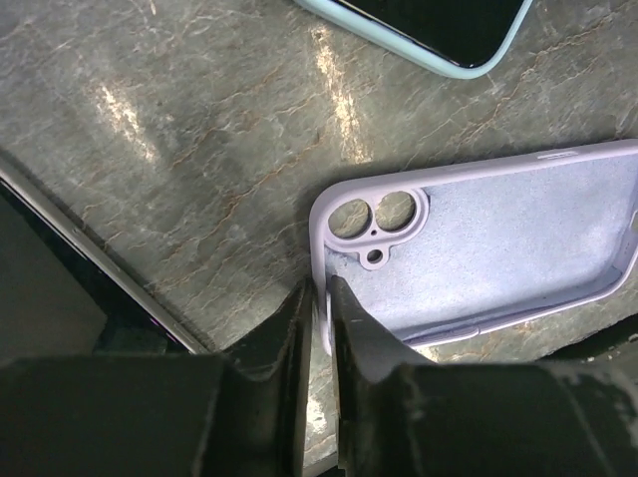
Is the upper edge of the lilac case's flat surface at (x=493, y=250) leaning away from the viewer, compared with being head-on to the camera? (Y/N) N
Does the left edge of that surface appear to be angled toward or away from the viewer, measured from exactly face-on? toward
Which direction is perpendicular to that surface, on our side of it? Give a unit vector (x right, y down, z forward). x=0.24, y=0.45, z=-0.86
